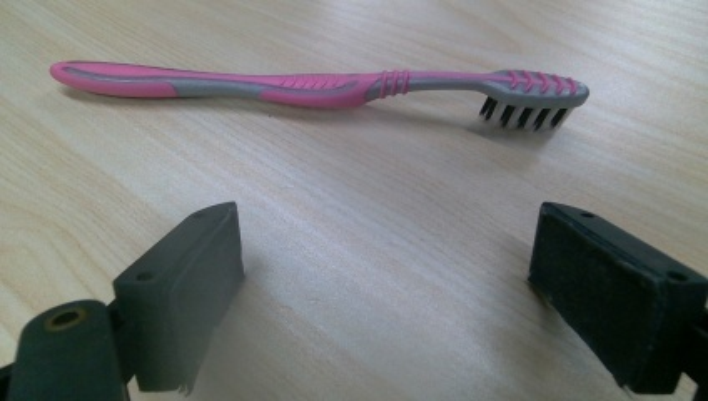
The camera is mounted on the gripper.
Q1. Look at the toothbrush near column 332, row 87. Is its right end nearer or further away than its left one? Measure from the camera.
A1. Nearer

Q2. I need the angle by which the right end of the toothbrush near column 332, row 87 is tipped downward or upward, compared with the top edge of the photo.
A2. 2° downward

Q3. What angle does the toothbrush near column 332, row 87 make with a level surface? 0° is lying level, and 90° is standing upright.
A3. 4°

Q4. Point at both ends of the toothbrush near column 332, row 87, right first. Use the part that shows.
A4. column 588, row 95 and column 52, row 80

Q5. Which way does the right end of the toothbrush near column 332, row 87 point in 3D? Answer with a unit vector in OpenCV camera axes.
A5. [0.99, 0.07, -0.12]

